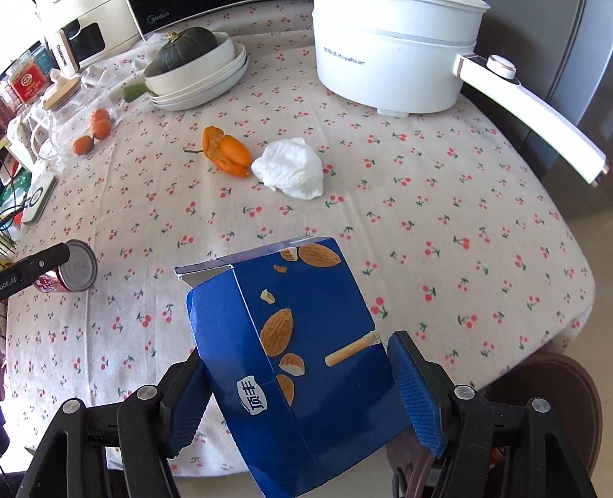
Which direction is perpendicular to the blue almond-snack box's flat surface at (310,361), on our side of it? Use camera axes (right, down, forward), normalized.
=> [0.31, -0.36, -0.88]
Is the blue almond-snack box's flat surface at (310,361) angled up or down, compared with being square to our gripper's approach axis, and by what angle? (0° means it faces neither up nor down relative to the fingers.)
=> 35 deg up
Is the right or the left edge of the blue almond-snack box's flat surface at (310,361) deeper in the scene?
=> the right edge
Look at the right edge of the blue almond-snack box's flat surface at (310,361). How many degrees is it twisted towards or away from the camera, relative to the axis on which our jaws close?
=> 18 deg away from the camera
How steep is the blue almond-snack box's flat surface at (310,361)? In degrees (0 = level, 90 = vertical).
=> 23 deg
